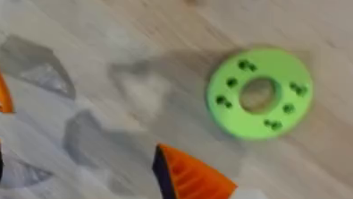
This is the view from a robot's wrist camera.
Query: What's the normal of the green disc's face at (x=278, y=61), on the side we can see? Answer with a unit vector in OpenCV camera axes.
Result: [0.05, 0.05, -1.00]
